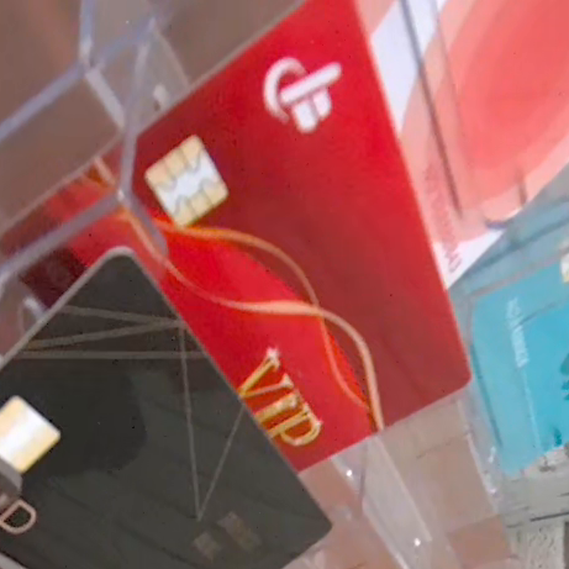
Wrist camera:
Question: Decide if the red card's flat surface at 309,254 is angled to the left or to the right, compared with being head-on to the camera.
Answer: Right

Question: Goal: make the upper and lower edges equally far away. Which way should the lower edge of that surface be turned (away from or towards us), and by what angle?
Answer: Turn it 44° towards us

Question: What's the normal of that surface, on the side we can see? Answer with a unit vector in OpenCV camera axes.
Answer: [0.29, 0.68, -0.68]

